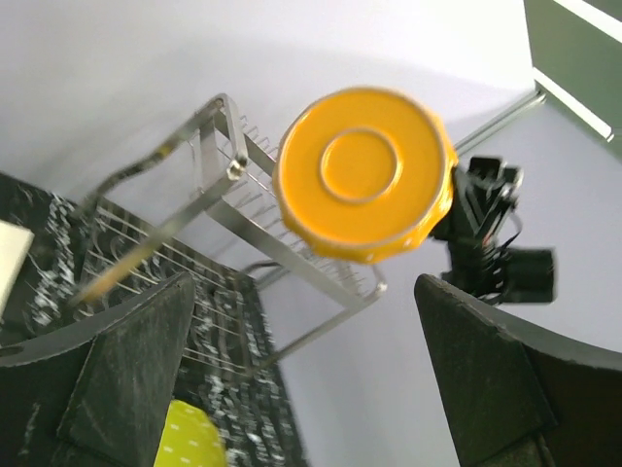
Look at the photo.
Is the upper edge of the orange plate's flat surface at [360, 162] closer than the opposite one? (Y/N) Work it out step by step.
Normal (right, down, forward): (-0.22, -0.20, -0.95)
Result: N
